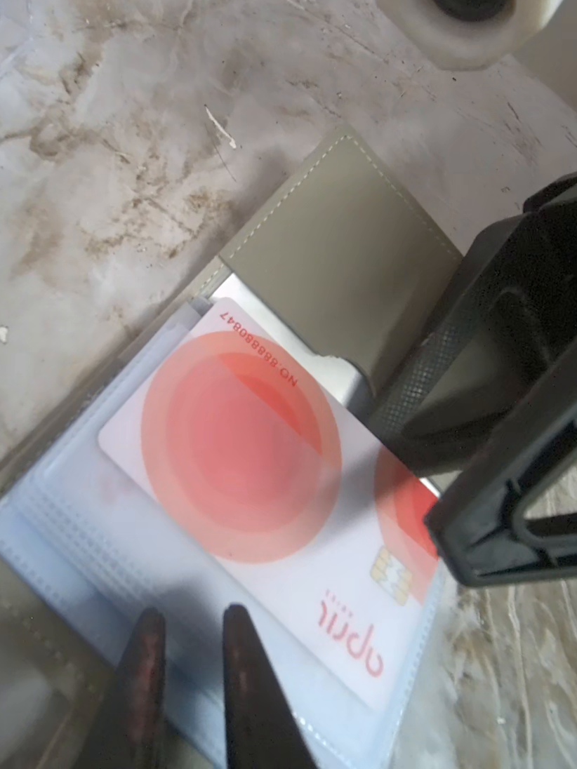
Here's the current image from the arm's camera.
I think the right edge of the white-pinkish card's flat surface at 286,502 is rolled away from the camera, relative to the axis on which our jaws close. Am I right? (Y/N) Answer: Y
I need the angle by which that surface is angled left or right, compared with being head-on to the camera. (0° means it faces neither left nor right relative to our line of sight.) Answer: right by 31°
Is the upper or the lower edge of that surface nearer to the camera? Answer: lower
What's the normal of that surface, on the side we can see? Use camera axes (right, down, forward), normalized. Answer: [0.51, -0.33, -0.80]
